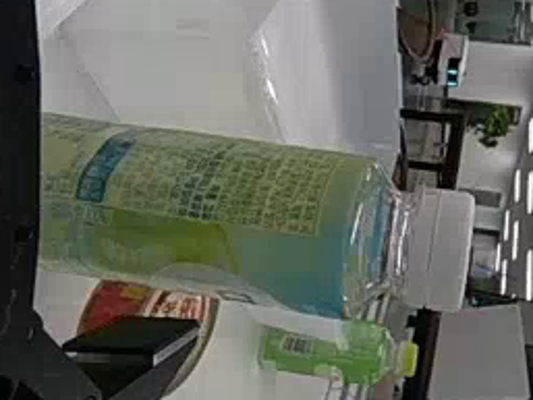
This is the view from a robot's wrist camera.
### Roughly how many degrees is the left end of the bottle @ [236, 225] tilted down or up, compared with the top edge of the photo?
up by 10°

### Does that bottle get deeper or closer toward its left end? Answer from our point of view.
deeper

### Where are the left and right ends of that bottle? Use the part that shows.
[16, 186] and [406, 254]

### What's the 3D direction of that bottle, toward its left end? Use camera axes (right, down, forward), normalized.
[-0.90, -0.17, 0.41]

